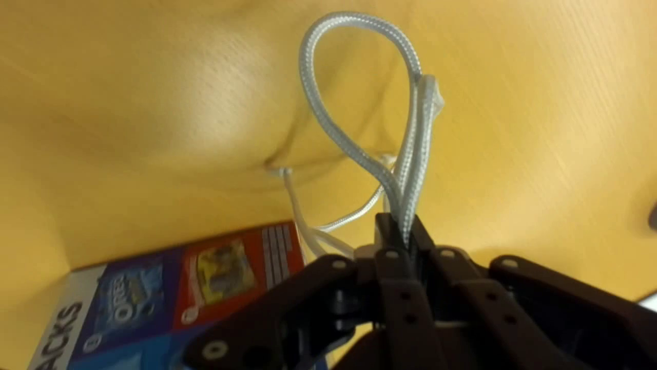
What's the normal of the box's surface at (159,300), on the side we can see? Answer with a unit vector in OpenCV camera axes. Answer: (-0.13, -0.84, -0.53)
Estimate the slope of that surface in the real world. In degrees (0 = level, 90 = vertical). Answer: 88 degrees
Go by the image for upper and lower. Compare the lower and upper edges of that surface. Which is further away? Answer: Upper
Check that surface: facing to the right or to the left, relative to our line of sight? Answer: Left
